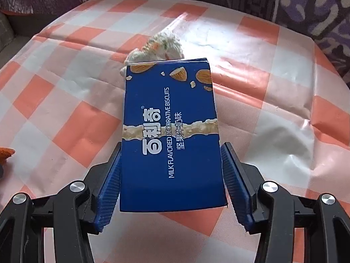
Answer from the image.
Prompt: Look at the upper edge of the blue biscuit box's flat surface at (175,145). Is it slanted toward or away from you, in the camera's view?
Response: away from me

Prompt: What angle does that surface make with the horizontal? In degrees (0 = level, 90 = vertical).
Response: 10°

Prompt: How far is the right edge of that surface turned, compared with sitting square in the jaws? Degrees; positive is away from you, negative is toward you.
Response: -1

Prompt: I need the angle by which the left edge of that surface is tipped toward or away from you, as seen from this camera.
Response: away from me by 1°

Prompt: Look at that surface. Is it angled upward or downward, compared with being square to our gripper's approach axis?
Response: upward

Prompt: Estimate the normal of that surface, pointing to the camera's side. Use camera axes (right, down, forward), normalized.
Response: x=-0.01, y=-0.34, z=-0.94

